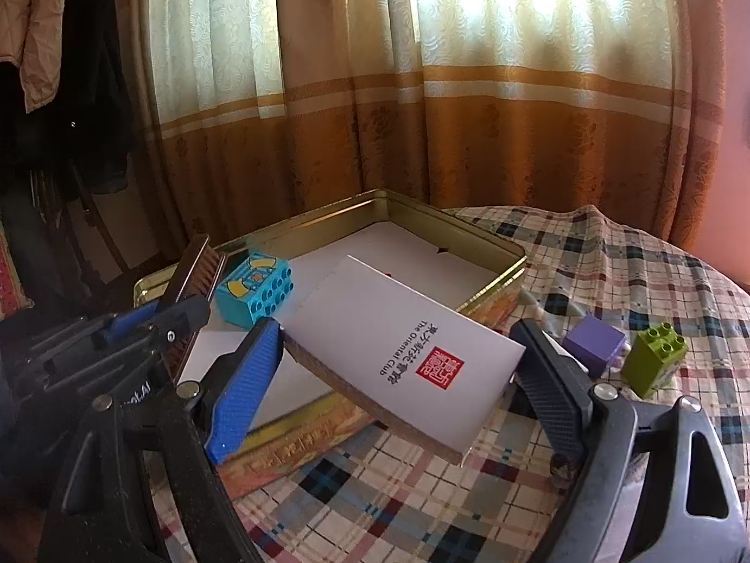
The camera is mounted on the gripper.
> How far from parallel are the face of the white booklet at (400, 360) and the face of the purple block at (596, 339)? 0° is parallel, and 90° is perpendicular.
18 degrees
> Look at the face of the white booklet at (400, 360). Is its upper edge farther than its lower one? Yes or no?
yes
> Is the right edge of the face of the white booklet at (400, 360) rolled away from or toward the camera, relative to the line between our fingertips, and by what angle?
7 degrees toward
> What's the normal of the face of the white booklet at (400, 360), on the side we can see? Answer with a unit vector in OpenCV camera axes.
[-0.17, -0.57, -0.81]
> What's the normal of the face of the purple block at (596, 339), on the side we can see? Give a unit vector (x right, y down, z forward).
[-0.12, -0.80, -0.59]
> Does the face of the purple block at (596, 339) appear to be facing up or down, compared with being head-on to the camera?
up
